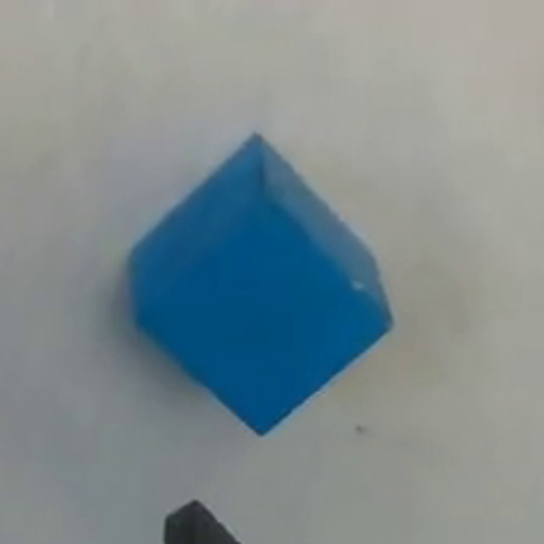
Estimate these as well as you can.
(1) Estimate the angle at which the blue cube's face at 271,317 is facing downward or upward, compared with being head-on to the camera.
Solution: 24 degrees down
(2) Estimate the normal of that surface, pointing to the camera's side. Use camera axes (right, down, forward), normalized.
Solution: [-0.01, 0.37, -0.93]
